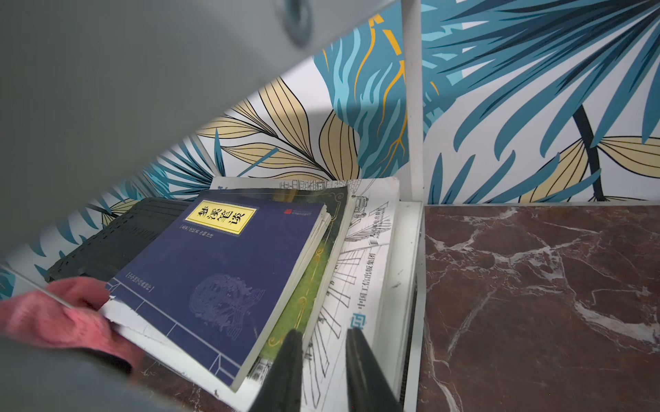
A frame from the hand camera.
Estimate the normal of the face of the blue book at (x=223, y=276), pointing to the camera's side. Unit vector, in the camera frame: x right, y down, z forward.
(-0.27, -0.70, -0.66)

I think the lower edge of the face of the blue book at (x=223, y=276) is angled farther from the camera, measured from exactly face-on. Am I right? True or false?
False

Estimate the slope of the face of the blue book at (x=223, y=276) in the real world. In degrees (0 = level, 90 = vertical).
4 degrees

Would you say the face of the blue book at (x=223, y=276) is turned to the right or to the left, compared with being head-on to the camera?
Left

